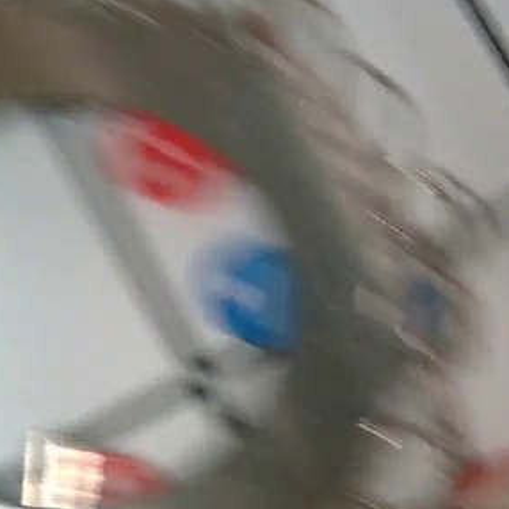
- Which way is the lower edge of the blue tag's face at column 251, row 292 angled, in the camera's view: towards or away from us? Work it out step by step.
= Normal (right, down, forward): (-0.07, -0.32, -0.95)
Result: towards
